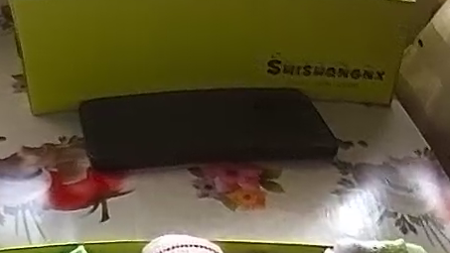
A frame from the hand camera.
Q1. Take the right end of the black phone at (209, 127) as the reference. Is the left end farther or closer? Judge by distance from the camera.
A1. Closer.

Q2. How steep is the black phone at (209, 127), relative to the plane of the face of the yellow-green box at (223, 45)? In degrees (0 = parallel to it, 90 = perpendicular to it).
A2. 1 degree.

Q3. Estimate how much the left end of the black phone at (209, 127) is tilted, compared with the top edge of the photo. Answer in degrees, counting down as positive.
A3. 3

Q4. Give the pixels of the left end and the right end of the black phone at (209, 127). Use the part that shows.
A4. (82, 139) and (337, 125)

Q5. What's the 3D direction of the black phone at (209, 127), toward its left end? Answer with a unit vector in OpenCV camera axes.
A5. [-0.96, 0.08, -0.26]

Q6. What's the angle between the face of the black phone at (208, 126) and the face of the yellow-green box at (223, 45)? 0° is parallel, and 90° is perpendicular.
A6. 90 degrees.

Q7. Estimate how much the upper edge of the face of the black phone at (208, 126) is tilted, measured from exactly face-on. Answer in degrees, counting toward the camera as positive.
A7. -54

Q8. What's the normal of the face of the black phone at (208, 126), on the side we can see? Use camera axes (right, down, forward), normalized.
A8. [0.09, -0.81, -0.58]

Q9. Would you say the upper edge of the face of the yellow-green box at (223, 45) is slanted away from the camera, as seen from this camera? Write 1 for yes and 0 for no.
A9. 0

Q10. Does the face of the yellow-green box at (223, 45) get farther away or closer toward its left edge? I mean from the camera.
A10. Closer.

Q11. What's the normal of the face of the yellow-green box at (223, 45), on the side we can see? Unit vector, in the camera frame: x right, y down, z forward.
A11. [0.24, 0.58, -0.78]

